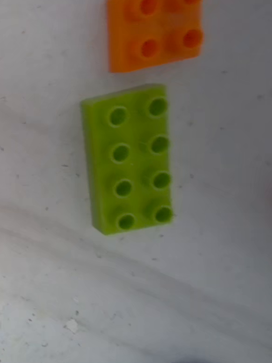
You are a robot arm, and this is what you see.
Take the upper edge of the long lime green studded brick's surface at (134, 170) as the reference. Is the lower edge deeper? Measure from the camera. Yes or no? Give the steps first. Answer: Normal (right, down, forward): [0.55, 0.25, -0.80]
Result: Yes
